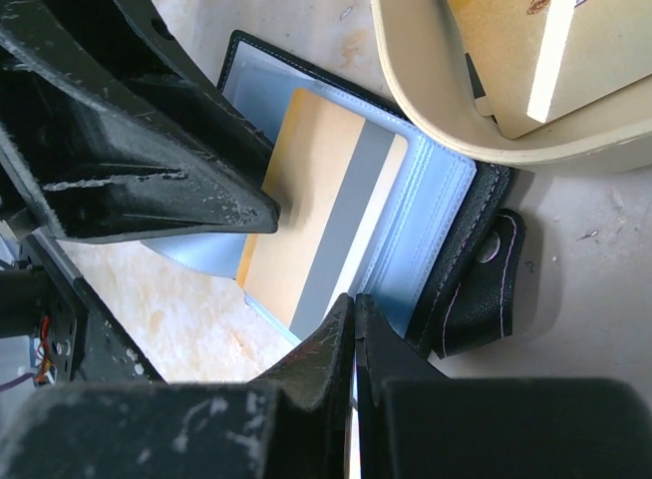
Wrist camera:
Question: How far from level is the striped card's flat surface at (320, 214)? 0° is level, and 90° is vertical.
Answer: 6°

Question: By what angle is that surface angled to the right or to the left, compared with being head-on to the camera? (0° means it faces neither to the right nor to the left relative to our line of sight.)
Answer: to the left by 42°

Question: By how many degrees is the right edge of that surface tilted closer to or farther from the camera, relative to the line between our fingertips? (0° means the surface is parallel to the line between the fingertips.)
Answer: closer to the camera by 36°

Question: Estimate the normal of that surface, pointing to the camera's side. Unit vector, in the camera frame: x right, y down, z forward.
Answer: x=-0.66, y=0.06, z=-0.75

